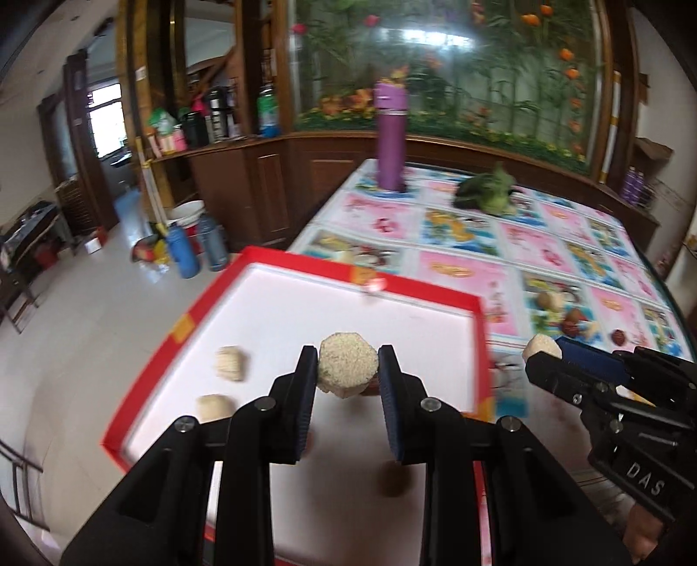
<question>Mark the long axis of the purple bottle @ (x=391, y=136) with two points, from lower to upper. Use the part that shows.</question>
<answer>(x=390, y=191) and (x=391, y=81)</answer>
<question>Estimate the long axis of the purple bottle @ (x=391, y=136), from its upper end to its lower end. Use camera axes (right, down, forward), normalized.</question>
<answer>(0.04, 0.75, 0.66)</answer>
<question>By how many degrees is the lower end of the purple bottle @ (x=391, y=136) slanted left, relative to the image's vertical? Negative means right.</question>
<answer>0</answer>
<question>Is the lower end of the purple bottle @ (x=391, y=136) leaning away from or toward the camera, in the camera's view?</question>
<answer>Away.</answer>
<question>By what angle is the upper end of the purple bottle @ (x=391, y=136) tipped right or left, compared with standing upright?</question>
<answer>4° left.</answer>
